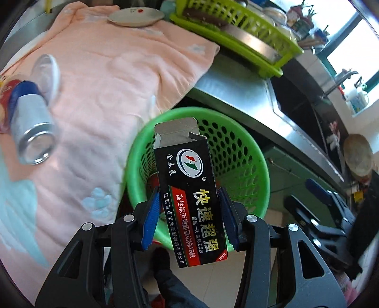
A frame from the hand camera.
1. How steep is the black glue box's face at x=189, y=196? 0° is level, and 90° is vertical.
27°
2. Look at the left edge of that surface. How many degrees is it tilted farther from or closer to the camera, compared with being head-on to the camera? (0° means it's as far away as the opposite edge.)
Farther from the camera by 5°
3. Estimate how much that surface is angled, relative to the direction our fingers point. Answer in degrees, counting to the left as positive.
6
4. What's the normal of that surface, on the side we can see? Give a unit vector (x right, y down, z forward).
x=-0.09, y=-0.24, z=-0.97
